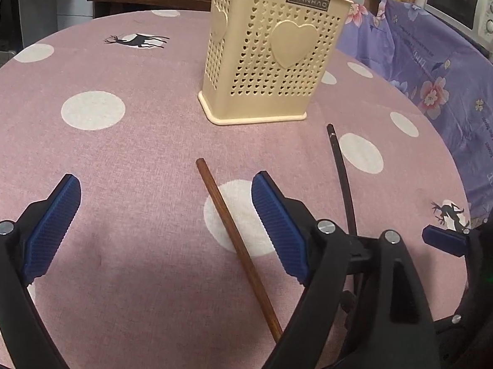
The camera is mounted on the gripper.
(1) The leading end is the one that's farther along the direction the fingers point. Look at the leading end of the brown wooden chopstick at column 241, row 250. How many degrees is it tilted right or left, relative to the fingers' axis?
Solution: Left by 16 degrees.
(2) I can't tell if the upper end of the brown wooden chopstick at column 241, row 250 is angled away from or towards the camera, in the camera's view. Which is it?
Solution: Away.
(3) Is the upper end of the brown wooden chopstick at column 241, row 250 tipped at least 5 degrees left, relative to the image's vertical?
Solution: Yes.
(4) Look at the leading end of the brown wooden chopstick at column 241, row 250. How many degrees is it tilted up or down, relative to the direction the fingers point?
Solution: Up by 24 degrees.
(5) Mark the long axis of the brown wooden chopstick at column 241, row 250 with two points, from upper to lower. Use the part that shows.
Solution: column 199, row 158 and column 280, row 340
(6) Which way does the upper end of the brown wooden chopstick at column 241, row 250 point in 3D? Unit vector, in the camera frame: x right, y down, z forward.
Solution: (-0.44, -0.79, 0.42)
